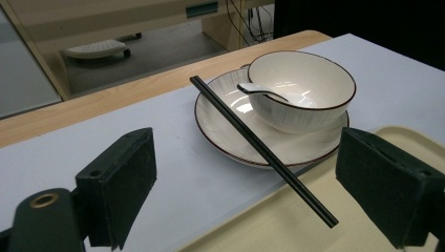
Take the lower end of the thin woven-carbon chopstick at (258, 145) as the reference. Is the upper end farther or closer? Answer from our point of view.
farther
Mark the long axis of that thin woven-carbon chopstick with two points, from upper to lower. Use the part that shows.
(192, 76) and (335, 225)
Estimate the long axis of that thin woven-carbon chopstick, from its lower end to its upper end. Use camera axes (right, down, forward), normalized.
(-0.53, -0.60, 0.60)
